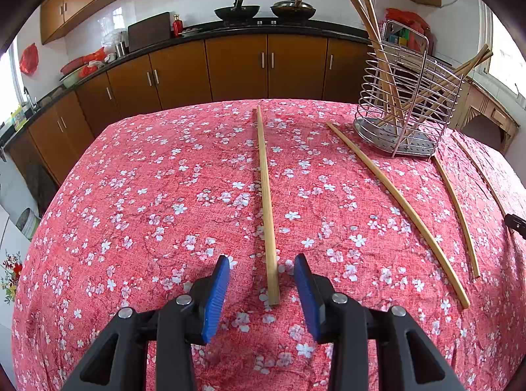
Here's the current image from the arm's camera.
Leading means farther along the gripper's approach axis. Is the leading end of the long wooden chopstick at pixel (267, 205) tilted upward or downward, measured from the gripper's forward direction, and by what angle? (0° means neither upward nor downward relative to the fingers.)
37 deg up.
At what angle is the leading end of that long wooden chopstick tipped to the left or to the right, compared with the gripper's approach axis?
3 deg left.
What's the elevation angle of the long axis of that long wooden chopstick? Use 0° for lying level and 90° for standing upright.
0 deg.
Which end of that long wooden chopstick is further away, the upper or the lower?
Upper.
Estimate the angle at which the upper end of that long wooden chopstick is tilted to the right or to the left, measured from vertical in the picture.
5 deg left.
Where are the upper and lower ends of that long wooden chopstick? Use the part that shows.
(258, 105) and (274, 304)
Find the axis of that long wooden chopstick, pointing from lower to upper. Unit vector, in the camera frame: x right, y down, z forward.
(-0.05, -0.74, 0.67)
